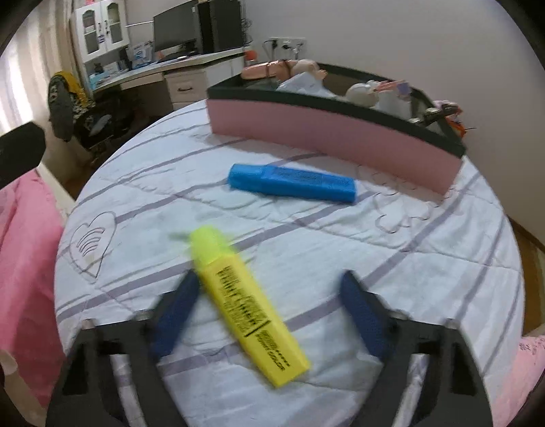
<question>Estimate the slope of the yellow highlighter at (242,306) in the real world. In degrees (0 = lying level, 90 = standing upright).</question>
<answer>3 deg.</answer>
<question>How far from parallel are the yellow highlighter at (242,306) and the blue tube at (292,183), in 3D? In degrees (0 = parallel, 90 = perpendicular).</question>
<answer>45 deg.</answer>
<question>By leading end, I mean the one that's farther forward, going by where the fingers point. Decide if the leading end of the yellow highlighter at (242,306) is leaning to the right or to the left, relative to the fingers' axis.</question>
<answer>To the left.</answer>
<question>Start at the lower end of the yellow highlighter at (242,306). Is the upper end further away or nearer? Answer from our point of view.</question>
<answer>Further away.</answer>
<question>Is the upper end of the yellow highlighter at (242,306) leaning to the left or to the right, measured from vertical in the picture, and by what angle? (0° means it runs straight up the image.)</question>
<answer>34 deg to the left.</answer>
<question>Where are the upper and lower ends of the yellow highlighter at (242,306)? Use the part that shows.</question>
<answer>(196,229) and (296,377)</answer>
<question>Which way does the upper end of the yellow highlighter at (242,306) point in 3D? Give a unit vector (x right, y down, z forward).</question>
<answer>[-0.58, -0.66, 0.48]</answer>
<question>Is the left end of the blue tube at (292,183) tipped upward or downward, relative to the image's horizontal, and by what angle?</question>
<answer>7 deg upward.</answer>
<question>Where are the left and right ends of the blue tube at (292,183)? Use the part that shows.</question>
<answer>(228,176) and (356,192)</answer>
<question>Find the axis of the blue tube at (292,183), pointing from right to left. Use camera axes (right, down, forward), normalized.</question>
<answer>[-0.99, -0.13, 0.10]</answer>
